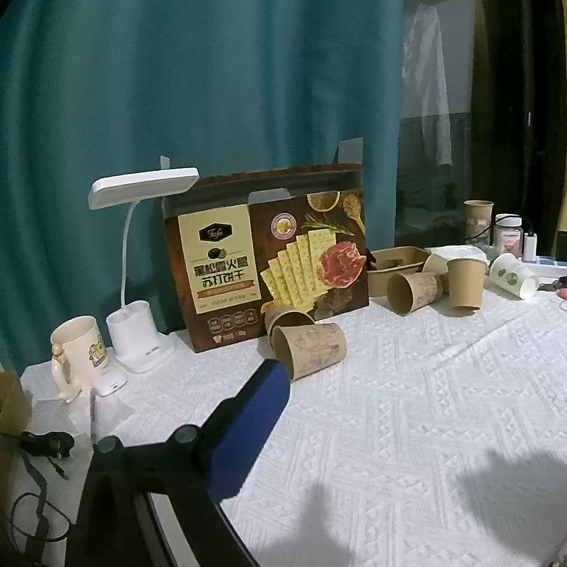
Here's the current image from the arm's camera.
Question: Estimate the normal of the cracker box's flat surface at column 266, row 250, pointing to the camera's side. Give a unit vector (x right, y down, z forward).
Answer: [0.25, 0.30, -0.92]

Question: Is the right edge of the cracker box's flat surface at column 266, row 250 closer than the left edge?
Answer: No.

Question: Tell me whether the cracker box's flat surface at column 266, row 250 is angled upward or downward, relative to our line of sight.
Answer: Down.

